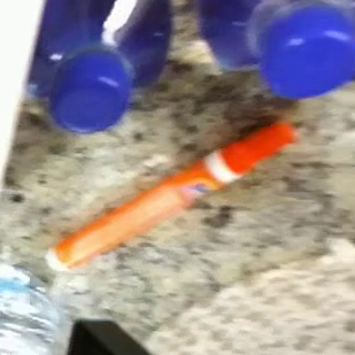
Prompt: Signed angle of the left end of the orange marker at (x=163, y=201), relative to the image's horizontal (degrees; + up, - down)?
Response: -30

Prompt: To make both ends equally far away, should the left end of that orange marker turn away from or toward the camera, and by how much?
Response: Turn it toward the camera by 22°.

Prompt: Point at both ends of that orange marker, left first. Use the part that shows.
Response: (x=50, y=266) and (x=292, y=127)

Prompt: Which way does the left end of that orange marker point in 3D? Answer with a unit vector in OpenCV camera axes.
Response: (-0.78, 0.52, 0.35)

